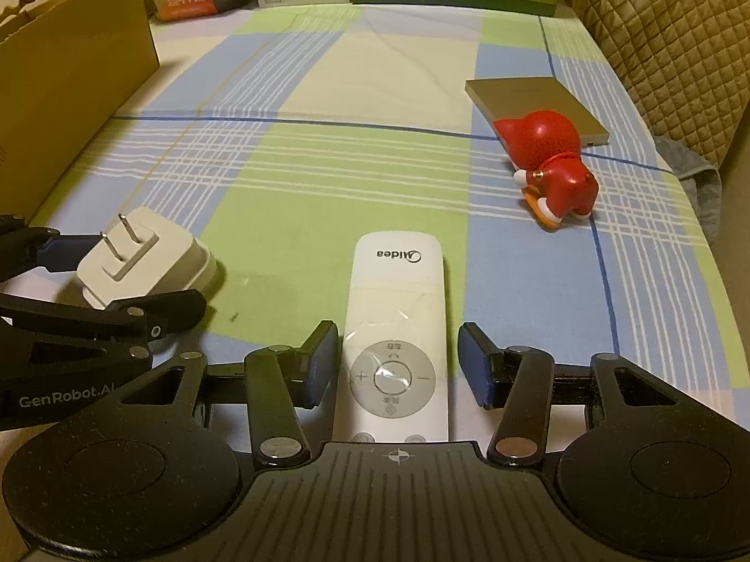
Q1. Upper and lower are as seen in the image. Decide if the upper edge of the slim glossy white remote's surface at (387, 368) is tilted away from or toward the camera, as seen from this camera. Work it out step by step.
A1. Normal (right, down, forward): [-0.06, -0.55, -0.83]
Result: away

